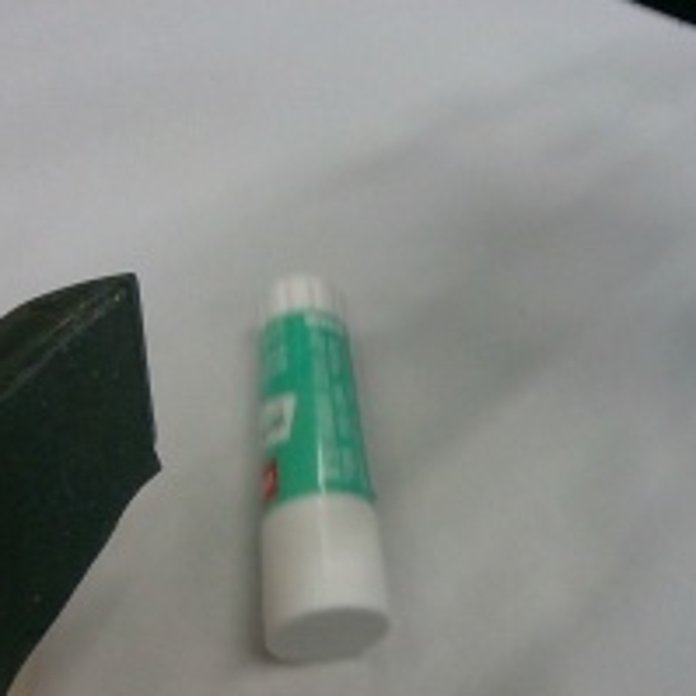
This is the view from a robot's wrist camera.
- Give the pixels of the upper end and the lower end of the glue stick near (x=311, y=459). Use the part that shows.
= (x=299, y=277) and (x=325, y=660)
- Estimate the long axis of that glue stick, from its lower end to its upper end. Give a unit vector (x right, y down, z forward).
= (-0.09, -0.76, 0.65)
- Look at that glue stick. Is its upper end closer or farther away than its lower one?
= farther away
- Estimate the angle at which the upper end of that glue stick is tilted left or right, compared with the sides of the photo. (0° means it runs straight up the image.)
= left by 4 deg
